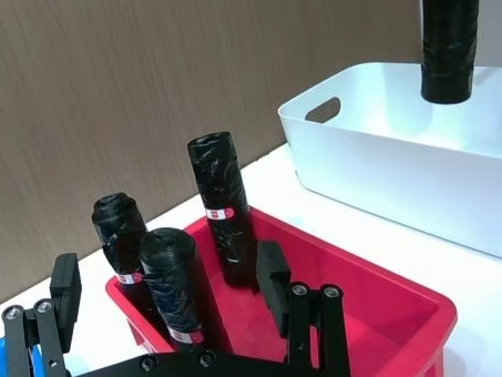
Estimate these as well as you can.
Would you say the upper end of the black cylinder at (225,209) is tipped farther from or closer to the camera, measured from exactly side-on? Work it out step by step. Ends: upper (209,134); lower (243,290)
Axis, lower to upper (right, down, forward): [-0.16, -0.89, -0.43]
Result: closer
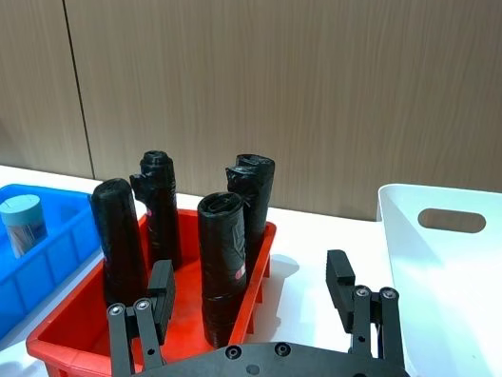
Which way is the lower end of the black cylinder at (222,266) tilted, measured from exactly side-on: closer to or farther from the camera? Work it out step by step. Ends: lower (219,347); upper (225,192)
Axis, upper to lower (right, down, forward): [-0.06, 0.89, 0.46]
Result: farther
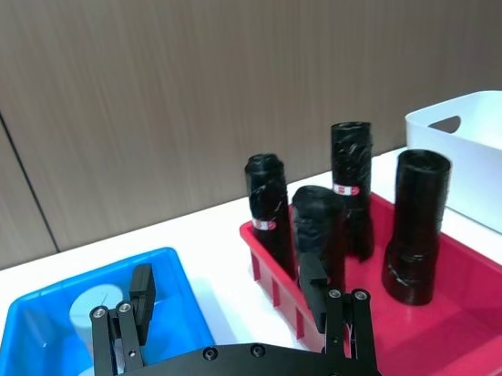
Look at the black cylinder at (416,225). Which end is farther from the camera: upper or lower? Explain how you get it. Ends: upper (426,150); lower (404,302)
Axis, lower to upper (right, down, forward): [-0.08, -0.85, -0.53]
Result: lower
